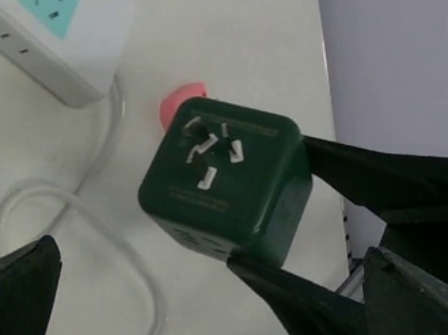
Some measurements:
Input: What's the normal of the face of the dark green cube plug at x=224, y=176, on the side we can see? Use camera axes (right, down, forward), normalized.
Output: x=-0.21, y=-0.39, z=-0.90
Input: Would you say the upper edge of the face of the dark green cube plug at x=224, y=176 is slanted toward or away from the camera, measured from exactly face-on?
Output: Away
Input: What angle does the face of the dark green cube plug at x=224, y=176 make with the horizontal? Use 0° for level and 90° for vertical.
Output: 72°
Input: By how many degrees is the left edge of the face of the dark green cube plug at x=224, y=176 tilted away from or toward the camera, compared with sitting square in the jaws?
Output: 11° away
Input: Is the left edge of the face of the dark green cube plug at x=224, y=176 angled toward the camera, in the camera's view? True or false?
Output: False
